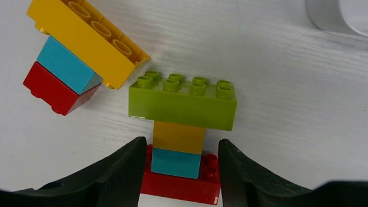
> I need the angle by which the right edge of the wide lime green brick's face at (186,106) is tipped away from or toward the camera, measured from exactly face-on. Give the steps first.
Normal (right, down, forward): (-0.13, 0.27, -0.95)
Result: Toward by 7°.
